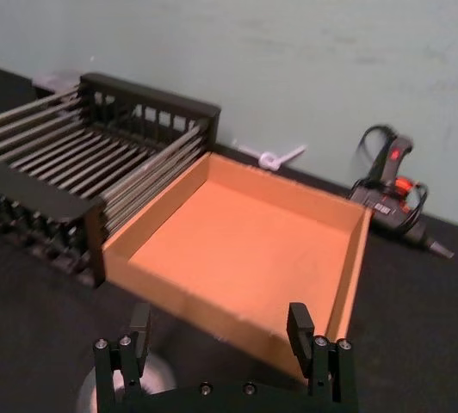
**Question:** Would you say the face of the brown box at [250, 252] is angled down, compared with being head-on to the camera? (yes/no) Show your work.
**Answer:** Normal (right, down, forward): (0.13, -0.79, -0.61)
Result: no

